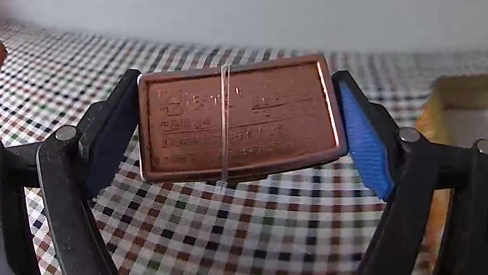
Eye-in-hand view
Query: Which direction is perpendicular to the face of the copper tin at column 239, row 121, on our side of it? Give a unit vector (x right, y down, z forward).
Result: [-0.01, -0.22, -0.98]
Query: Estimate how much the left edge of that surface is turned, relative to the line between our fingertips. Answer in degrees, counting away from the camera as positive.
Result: 2
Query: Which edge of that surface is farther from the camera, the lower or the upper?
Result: upper
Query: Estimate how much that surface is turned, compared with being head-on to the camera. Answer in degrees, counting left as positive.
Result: 1
